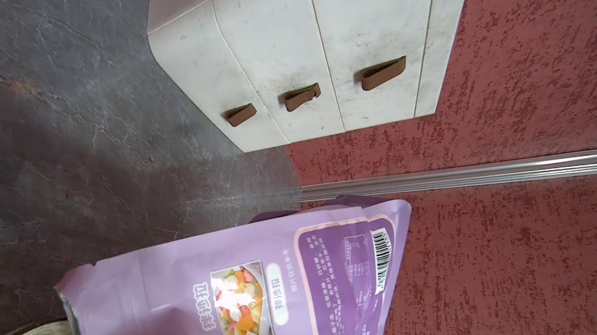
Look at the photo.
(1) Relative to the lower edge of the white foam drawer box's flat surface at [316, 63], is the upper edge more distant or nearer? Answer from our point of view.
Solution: nearer
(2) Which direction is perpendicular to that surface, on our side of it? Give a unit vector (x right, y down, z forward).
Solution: x=0.01, y=0.93, z=-0.36
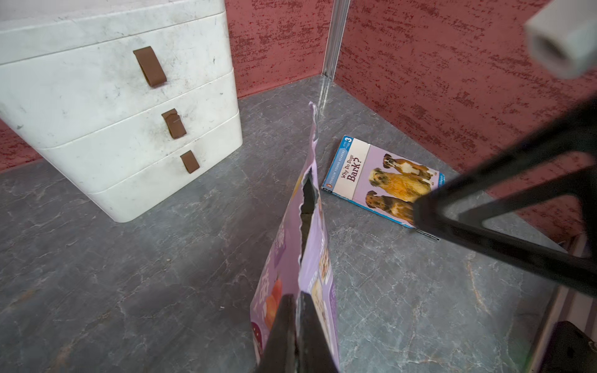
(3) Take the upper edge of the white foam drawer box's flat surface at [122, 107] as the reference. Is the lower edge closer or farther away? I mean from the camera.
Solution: farther away
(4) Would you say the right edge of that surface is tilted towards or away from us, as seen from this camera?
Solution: away
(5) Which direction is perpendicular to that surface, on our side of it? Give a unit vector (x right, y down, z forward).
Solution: x=0.78, y=0.54, z=-0.32
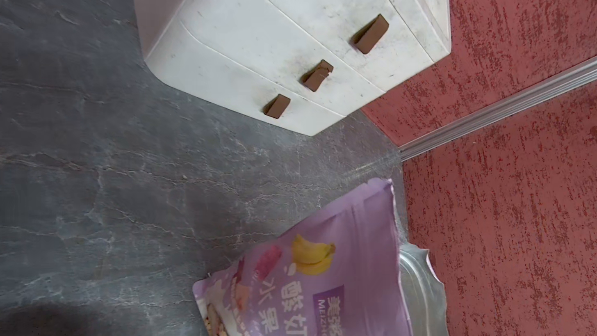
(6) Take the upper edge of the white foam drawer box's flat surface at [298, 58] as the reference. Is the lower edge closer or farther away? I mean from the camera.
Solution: farther away
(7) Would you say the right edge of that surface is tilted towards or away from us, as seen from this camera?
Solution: away
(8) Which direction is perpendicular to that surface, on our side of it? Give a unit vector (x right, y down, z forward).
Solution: x=0.16, y=0.93, z=-0.33
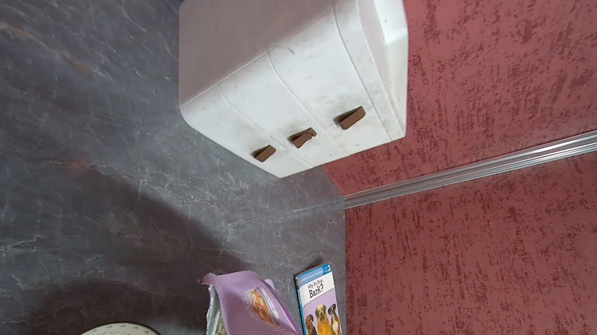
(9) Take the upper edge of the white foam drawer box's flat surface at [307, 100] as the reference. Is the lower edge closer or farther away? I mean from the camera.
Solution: farther away
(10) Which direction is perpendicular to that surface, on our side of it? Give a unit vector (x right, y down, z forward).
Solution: x=0.07, y=0.91, z=-0.42
